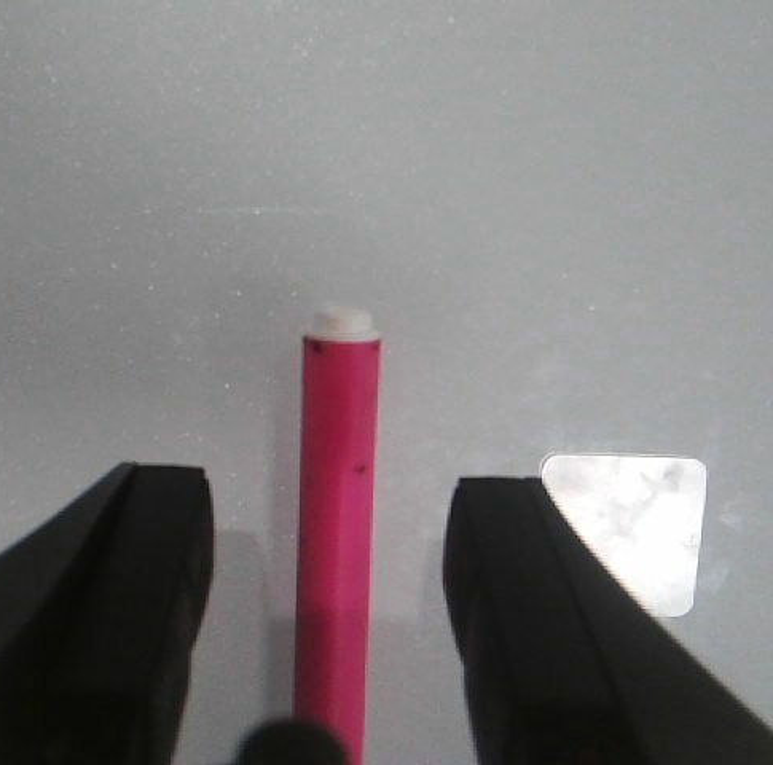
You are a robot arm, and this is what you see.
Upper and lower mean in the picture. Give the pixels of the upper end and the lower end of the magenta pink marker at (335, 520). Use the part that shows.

(340, 308) and (329, 763)

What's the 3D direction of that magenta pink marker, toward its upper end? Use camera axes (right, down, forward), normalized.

[0.04, -0.98, -0.20]

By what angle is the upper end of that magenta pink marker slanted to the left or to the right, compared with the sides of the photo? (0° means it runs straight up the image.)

1° to the right.

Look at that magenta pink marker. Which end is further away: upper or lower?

The lower end.

